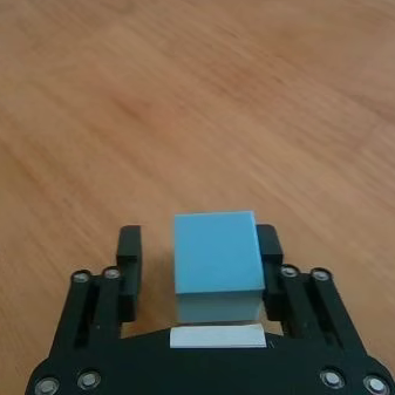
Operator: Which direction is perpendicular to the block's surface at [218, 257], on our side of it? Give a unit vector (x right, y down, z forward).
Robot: x=-0.01, y=-0.55, z=-0.83
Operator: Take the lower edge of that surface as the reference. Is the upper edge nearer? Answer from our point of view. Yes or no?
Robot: No.
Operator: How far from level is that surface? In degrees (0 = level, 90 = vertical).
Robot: 2°.
